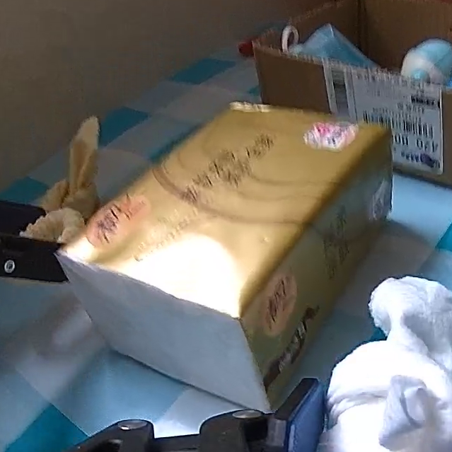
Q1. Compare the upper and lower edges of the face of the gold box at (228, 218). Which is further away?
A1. Upper

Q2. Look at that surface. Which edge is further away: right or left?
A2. Left

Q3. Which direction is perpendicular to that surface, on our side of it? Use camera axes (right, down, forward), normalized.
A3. (-0.20, -0.77, -0.61)

